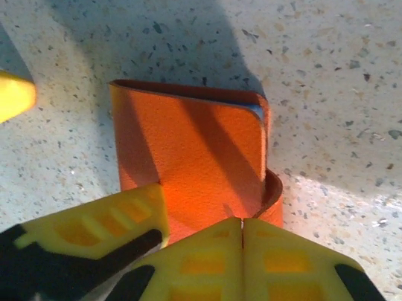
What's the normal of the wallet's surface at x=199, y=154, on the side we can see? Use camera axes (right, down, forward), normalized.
x=-0.47, y=0.37, z=-0.81

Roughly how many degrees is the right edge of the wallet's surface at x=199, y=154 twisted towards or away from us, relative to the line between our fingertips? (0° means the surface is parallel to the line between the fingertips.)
20° towards

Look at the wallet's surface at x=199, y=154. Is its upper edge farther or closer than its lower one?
closer

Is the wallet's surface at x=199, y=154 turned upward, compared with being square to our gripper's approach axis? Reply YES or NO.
YES

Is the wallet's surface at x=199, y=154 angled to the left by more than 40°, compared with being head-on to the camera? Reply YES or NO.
NO

